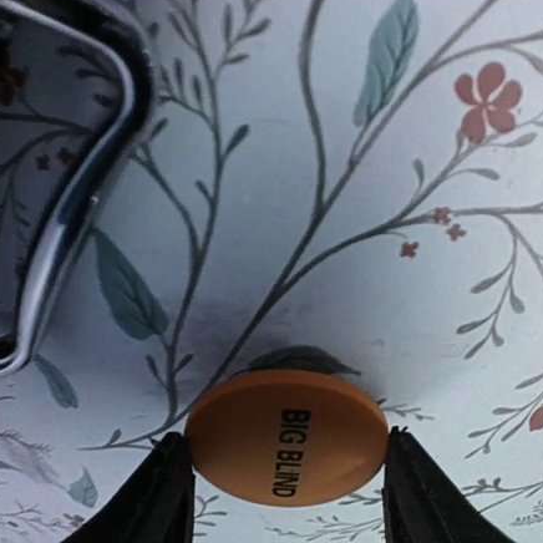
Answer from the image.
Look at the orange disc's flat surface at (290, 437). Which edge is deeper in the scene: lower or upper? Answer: lower
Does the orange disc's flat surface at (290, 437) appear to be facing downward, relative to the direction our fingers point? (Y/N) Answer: N
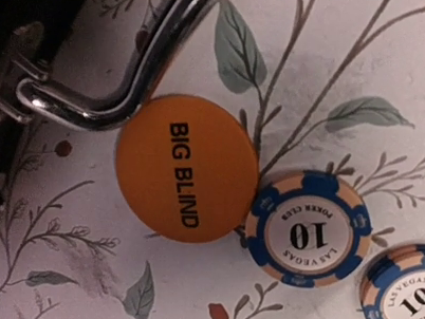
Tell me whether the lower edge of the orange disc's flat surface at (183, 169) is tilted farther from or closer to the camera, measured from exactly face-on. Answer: farther
